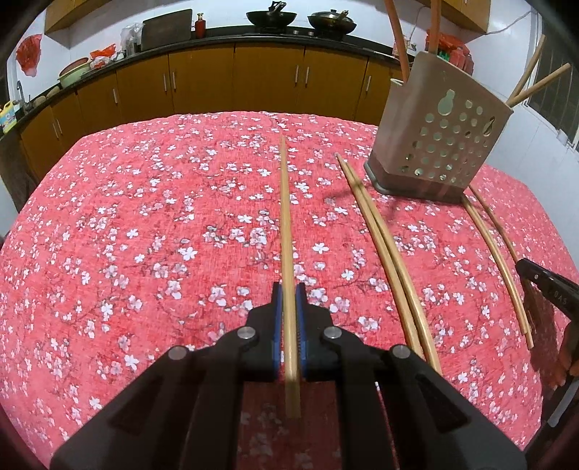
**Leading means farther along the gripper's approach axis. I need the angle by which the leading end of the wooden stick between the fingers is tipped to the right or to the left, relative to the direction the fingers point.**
left by 2 degrees

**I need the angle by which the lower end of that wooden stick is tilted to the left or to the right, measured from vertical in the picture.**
right by 2 degrees

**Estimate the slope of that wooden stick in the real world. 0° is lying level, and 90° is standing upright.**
2 degrees

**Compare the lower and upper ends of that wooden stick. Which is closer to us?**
lower

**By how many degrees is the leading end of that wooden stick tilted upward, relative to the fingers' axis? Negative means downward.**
34

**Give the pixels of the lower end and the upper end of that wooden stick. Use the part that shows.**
293,418 and 283,135

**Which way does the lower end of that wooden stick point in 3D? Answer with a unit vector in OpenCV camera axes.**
(0.04, 0.76, -0.65)

